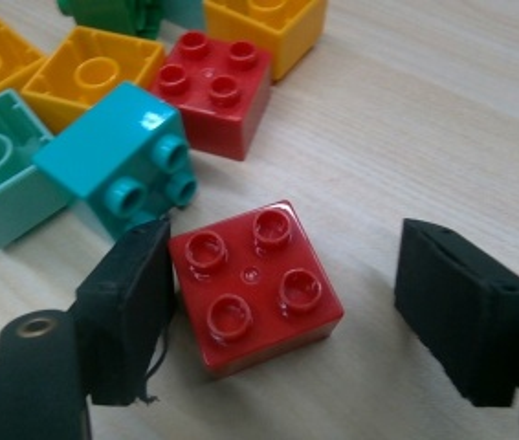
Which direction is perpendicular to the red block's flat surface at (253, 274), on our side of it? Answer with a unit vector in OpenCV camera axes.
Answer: (-0.03, -0.49, -0.87)
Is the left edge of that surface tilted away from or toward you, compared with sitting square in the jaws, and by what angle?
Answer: away by 3 deg
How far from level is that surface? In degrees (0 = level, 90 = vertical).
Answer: 3 deg
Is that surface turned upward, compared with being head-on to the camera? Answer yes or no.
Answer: yes
